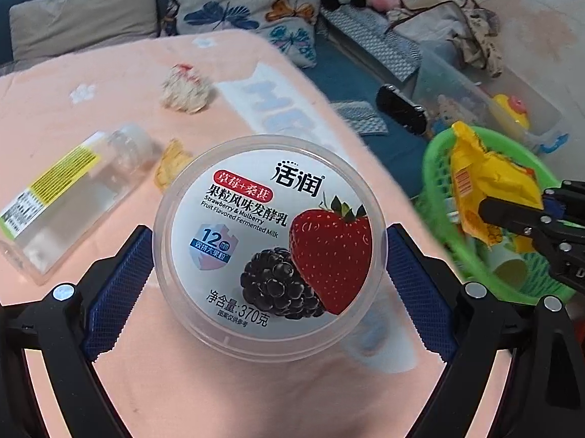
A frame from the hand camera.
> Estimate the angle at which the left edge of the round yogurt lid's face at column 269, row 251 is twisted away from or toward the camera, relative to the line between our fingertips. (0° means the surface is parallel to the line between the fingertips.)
3 degrees toward
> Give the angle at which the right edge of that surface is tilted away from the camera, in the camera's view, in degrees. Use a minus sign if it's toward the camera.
4
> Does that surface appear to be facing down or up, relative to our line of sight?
Up
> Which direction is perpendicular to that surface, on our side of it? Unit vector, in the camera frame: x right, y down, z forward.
x=0.13, y=-0.36, z=-0.93
